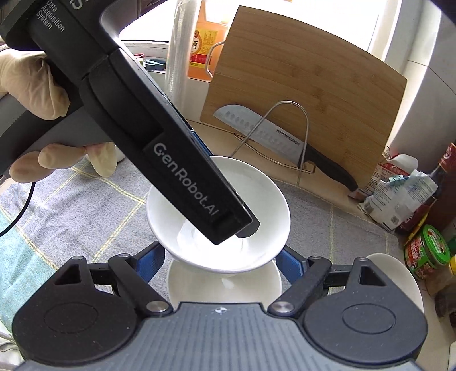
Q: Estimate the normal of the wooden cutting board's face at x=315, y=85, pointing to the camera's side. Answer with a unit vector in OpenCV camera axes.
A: [-0.23, 0.34, -0.91]
